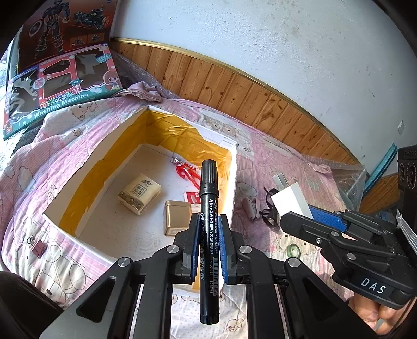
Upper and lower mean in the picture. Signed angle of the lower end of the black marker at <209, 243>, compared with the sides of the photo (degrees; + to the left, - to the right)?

0

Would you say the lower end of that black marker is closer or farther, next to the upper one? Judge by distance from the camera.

closer

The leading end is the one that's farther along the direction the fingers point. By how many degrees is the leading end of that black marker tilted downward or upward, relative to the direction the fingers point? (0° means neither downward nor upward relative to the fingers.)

upward by 44 degrees

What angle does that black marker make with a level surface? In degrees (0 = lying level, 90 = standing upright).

11 degrees

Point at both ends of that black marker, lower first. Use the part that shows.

<209, 324> and <210, 159>

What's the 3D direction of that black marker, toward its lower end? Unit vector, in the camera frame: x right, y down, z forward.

x=-0.01, y=0.84, z=-0.55

